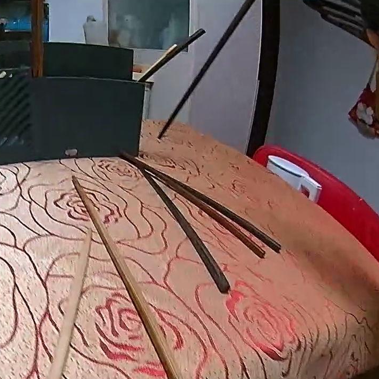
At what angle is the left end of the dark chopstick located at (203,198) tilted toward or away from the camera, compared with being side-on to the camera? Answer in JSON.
{"direction": "away", "degrees": 28}
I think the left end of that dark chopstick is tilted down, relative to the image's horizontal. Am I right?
No
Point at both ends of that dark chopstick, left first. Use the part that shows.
(120,156) and (280,250)
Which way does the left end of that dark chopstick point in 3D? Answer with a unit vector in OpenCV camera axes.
(-0.78, -0.40, 0.48)
